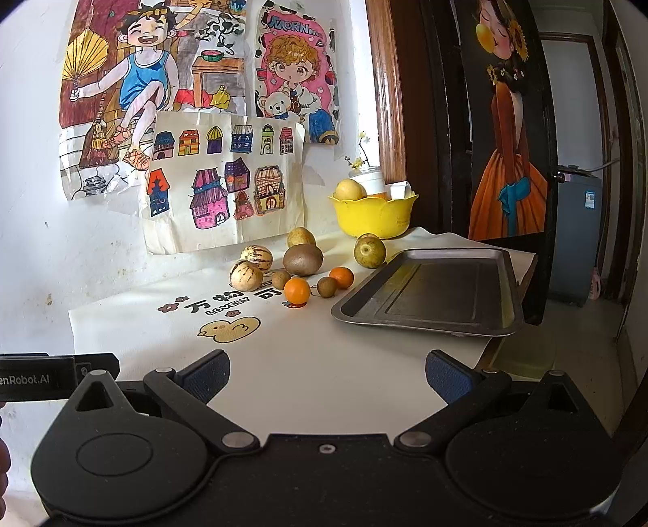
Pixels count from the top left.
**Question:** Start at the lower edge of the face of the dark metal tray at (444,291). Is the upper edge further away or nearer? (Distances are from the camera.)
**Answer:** further away

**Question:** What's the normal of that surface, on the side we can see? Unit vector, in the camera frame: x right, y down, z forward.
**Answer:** x=-0.14, y=-0.95, z=-0.27

